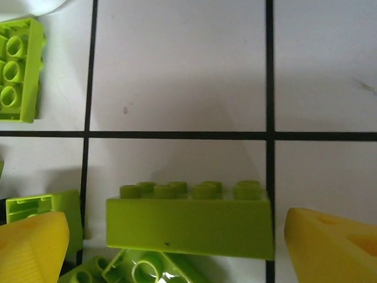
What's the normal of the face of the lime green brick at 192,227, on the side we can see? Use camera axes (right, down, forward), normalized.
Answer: (-0.26, -0.02, -0.96)
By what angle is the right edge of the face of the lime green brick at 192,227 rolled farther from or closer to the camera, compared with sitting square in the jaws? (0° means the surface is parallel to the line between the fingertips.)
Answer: closer to the camera by 19 degrees
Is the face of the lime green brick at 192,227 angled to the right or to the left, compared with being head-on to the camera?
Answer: to the left
